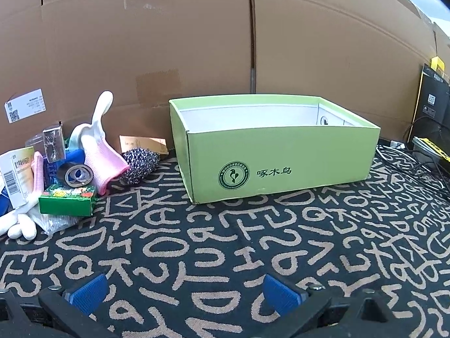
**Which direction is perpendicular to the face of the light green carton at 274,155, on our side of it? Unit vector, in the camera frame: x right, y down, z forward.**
x=0.29, y=0.48, z=-0.83

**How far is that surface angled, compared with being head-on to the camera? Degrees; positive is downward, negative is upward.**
30

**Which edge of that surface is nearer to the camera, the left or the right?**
Left.

